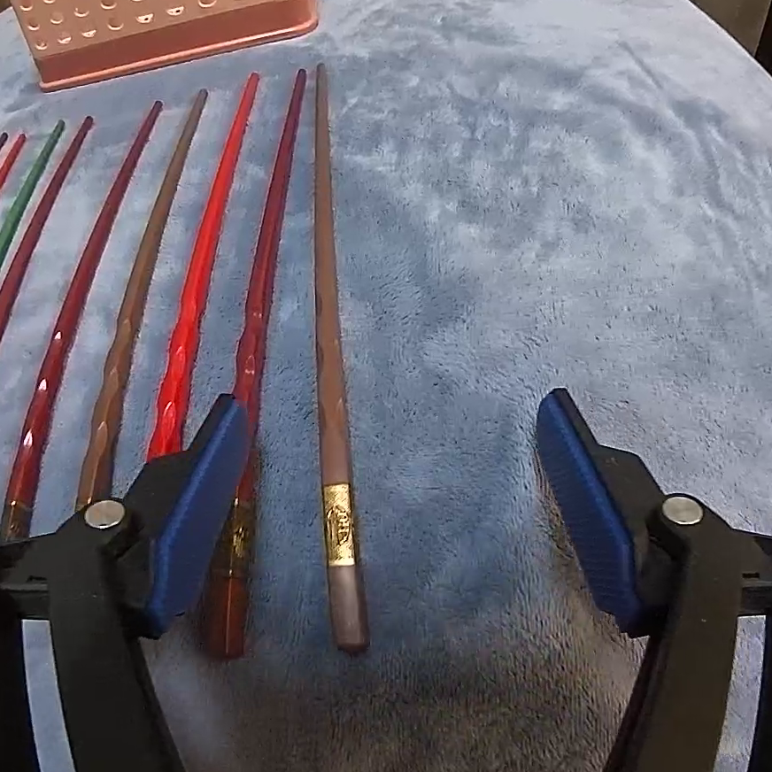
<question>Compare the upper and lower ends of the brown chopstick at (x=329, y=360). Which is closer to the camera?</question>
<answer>the lower end</answer>
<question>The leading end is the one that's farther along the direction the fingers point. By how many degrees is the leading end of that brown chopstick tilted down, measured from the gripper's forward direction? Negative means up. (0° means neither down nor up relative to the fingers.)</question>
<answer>-33</answer>
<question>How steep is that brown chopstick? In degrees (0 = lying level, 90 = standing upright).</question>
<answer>1 degree</answer>
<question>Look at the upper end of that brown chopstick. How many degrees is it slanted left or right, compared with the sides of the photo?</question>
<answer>3 degrees left</answer>
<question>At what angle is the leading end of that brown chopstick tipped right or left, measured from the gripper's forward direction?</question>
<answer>8 degrees left</answer>
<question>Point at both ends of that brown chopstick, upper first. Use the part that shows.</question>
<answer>(x=320, y=64) and (x=352, y=653)</answer>
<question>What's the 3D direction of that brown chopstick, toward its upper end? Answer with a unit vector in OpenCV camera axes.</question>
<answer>[-0.10, -0.86, 0.50]</answer>
